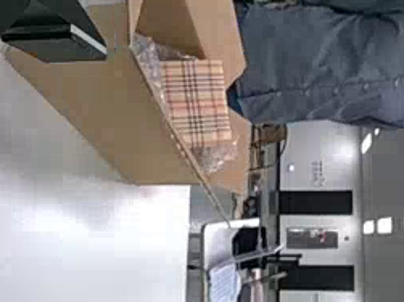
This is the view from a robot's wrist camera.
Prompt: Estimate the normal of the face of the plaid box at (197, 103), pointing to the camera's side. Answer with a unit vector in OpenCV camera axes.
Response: [0.12, -0.05, -0.99]

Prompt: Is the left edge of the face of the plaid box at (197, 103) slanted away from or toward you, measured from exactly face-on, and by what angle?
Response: Toward by 6 deg

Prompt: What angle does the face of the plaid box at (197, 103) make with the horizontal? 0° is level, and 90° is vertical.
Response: 67 deg

